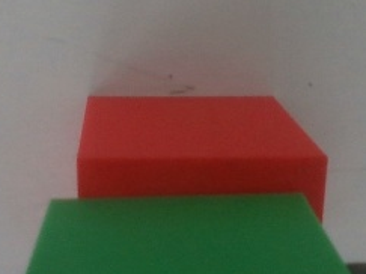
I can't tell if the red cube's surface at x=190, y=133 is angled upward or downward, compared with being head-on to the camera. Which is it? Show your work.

Normal (right, down, forward): (0.05, -0.94, -0.32)
Result: up

